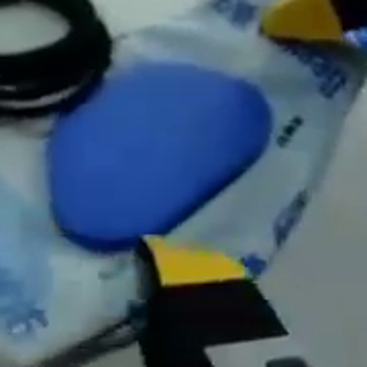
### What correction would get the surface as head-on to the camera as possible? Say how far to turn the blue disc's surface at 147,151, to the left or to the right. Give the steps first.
Normal (right, down, forward): [0.24, -0.51, -0.83]
Result: turn it 12 degrees to the left

